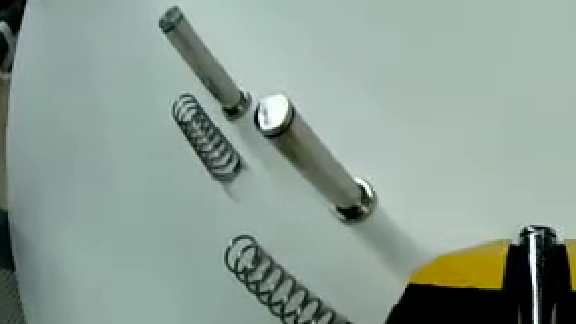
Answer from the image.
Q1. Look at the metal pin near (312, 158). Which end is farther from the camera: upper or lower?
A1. The lower end.

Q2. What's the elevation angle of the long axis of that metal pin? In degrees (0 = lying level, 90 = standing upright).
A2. 89°.

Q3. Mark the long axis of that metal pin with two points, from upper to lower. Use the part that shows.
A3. (262, 98) and (368, 215)

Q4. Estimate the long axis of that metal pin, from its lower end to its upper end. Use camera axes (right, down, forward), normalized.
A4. x=-0.48, y=-0.46, z=-0.75

